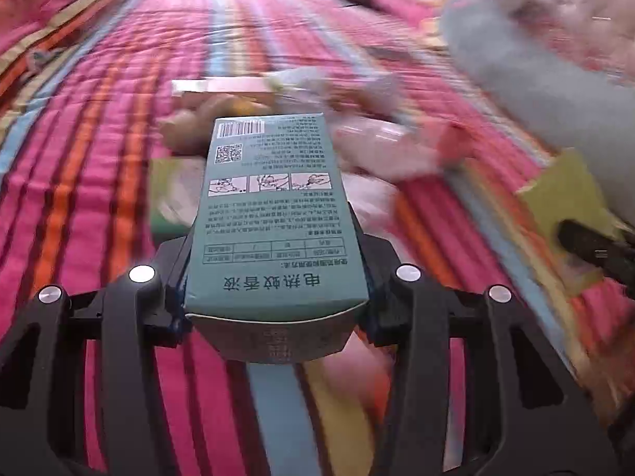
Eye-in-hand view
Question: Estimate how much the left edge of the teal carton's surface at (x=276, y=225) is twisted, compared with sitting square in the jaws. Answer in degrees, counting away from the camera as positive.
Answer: 4

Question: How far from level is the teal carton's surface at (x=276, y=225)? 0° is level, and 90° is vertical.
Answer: 11°

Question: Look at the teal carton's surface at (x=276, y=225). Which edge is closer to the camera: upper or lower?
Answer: lower

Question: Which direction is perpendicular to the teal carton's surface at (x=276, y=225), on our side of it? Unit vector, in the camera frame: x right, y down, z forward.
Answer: [0.04, -0.58, -0.82]

